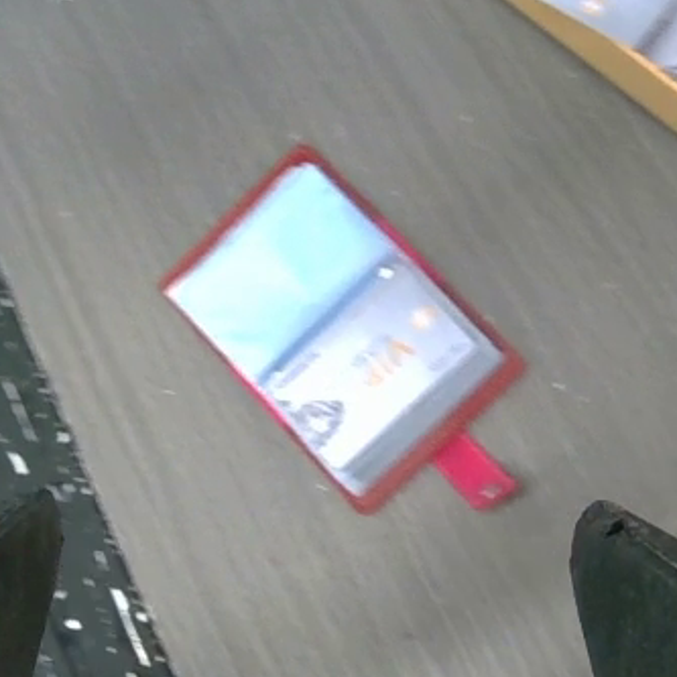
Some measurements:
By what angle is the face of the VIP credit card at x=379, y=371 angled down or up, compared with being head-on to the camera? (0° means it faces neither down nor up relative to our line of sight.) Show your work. Normal (right, down, forward): x=-0.23, y=-0.21, z=-0.95
Result: 10° up
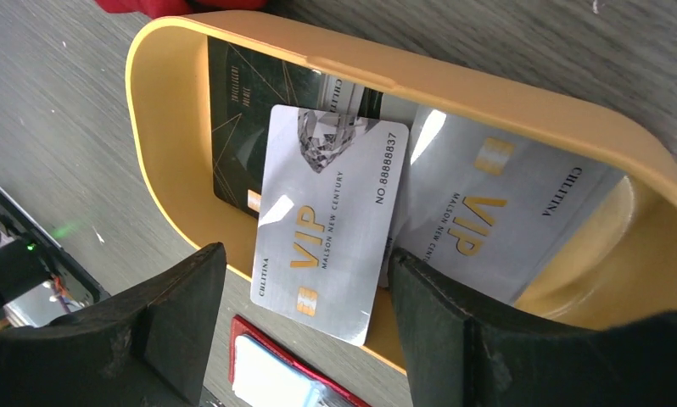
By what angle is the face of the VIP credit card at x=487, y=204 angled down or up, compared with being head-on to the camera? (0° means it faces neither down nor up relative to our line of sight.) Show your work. Normal (right, down, forward): x=-0.40, y=0.45, z=-0.80
Result: 27° down
